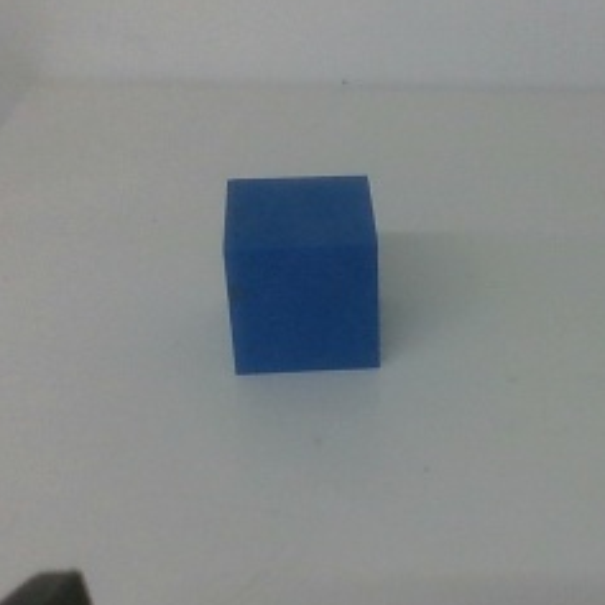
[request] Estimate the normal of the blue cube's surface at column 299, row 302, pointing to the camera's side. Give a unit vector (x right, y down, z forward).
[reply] [0.03, 0.61, -0.79]
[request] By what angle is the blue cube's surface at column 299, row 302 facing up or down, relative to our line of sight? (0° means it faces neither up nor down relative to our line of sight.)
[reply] 37° down.
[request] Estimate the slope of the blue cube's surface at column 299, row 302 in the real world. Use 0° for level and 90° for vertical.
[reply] 84°.
